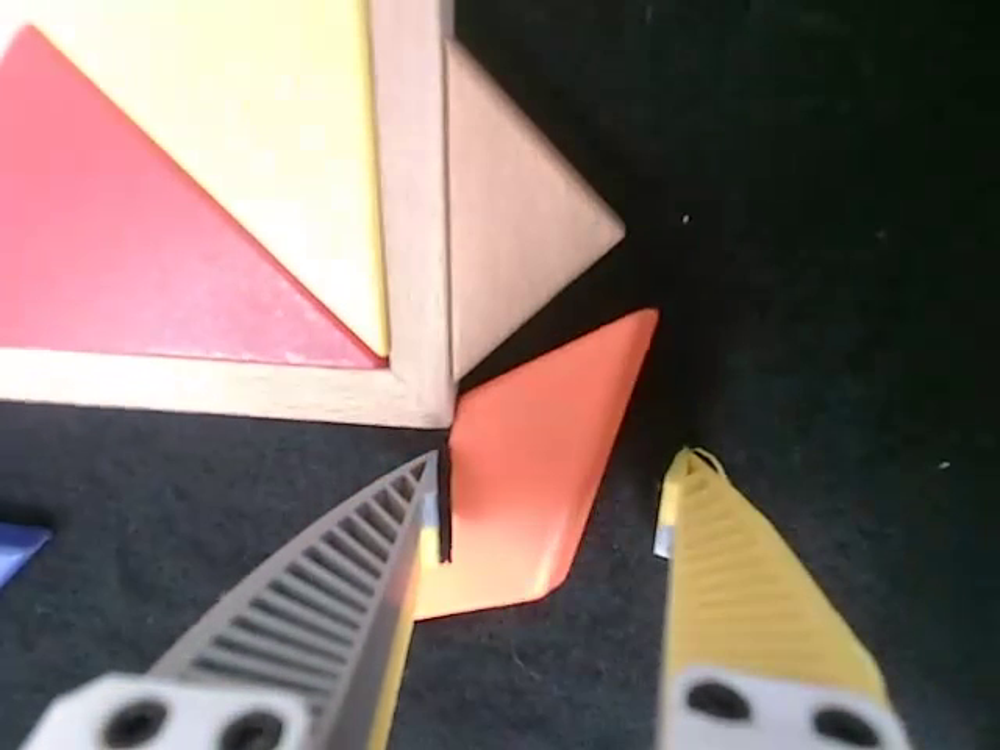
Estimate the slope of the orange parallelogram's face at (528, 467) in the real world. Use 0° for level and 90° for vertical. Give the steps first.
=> Normal (right, down, forward): x=-0.18, y=0.36, z=-0.92
Up: x=-0.13, y=0.39, z=-0.91
Result: 3 deg
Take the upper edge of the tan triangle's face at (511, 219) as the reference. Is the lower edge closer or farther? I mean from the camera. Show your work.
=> Normal (right, down, forward): x=-0.09, y=0.41, z=-0.91
Result: farther
